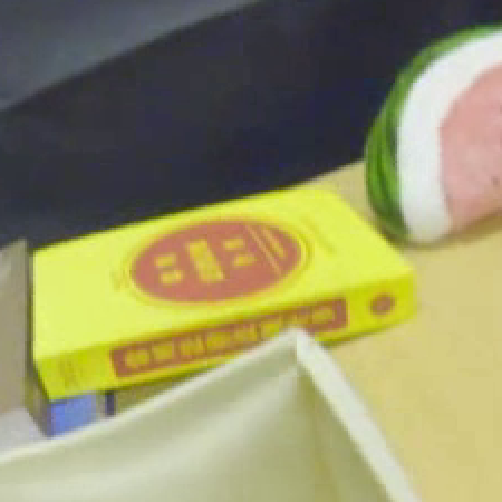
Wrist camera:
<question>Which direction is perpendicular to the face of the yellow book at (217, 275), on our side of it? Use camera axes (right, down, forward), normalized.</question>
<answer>x=-0.13, y=-0.86, z=-0.49</answer>
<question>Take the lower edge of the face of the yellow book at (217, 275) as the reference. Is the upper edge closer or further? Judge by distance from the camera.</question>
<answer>further</answer>
